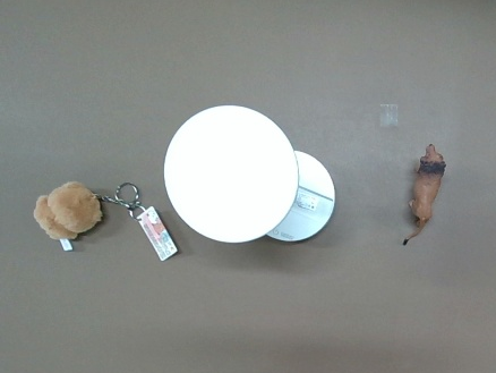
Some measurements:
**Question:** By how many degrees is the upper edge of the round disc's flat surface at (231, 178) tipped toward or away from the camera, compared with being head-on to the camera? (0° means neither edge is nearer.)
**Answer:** Away by 6°

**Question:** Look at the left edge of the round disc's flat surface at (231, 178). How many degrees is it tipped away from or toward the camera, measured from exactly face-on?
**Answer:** Away by 15°

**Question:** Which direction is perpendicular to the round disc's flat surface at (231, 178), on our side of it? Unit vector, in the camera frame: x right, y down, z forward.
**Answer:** (-0.23, -0.08, -0.97)

